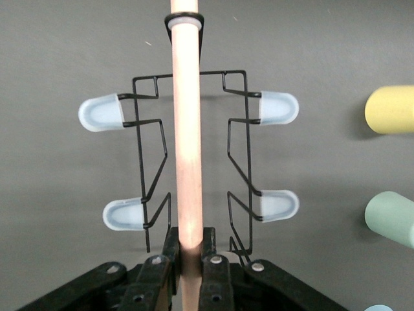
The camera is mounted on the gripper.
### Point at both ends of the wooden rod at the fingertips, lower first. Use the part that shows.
<192, 310> and <184, 23>

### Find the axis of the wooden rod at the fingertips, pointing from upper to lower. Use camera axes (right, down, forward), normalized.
(0.02, 0.99, 0.12)

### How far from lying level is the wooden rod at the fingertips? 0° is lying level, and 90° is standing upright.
1°.

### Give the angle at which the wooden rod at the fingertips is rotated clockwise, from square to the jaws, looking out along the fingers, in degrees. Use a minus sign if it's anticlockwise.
0

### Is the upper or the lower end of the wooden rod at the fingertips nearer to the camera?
The upper end.

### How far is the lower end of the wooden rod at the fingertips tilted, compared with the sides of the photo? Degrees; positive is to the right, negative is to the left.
2

